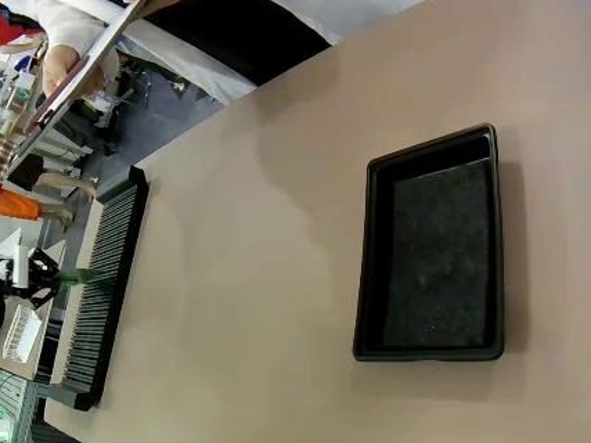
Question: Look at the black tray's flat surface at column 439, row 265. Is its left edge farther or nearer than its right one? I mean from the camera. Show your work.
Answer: Normal (right, down, forward): (-0.69, -0.37, -0.62)
Result: farther

